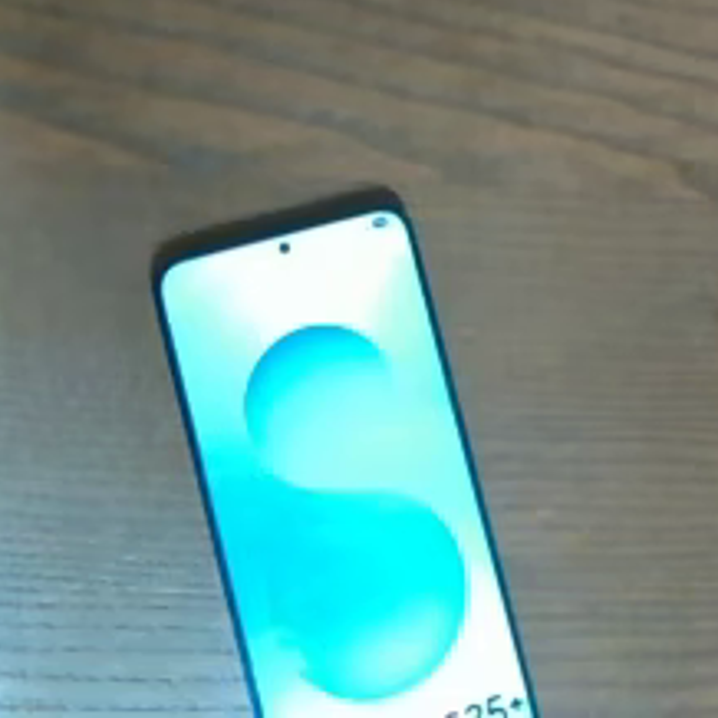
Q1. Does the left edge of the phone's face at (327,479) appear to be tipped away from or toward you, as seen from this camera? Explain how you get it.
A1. Normal (right, down, forward): x=0.21, y=0.06, z=-0.98
Result: toward

